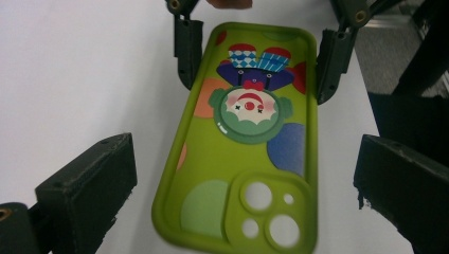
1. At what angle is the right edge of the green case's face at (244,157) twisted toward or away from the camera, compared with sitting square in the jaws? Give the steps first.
Normal (right, down, forward): x=-0.08, y=-0.49, z=-0.87
Line between the fingertips: x=1.00, y=0.01, z=0.00
Result: Toward the camera by 5°.
